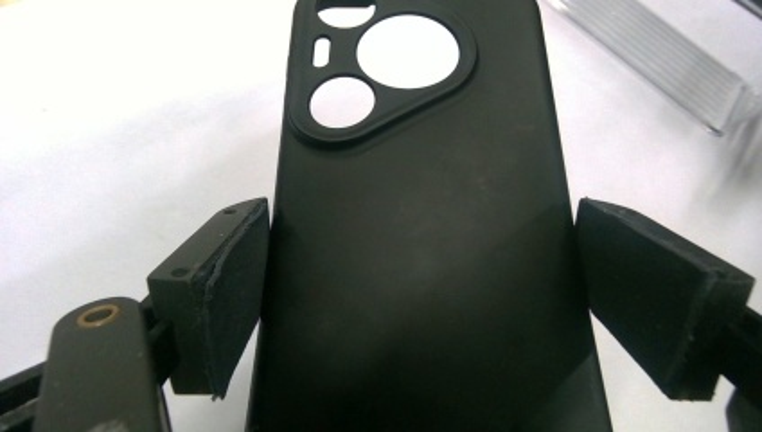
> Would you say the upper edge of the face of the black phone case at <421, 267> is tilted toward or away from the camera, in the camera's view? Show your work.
Normal (right, down, forward): [-0.05, -0.36, -0.93]
Result: away
